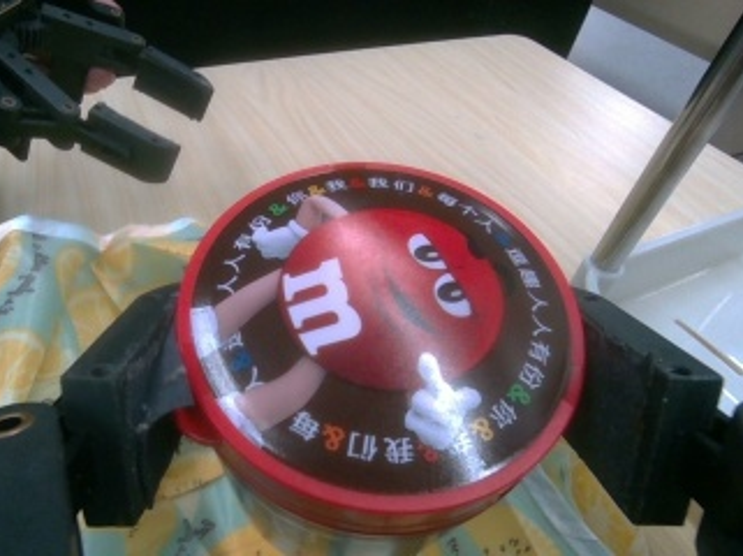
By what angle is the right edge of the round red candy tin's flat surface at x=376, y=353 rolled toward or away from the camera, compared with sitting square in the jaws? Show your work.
Normal (right, down, forward): x=0.14, y=-0.55, z=-0.83
Line between the fingertips: x=0.99, y=0.01, z=0.11
Result: away from the camera by 3 deg
